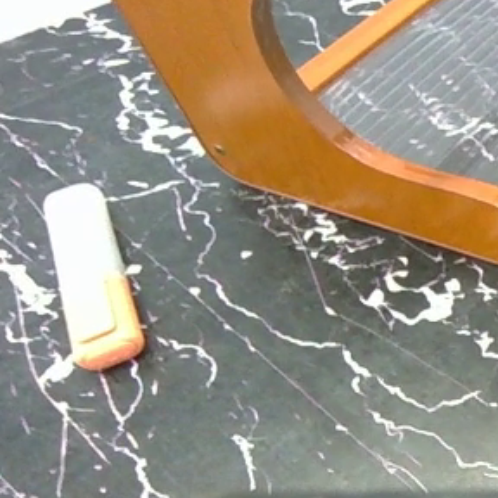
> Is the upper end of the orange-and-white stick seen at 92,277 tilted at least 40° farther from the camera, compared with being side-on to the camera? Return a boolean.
true
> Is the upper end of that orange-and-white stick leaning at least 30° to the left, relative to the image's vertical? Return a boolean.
false
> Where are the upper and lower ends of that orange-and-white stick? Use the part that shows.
70,184 and 113,367
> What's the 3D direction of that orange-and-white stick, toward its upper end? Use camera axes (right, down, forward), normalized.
x=-0.21, y=-0.57, z=0.79
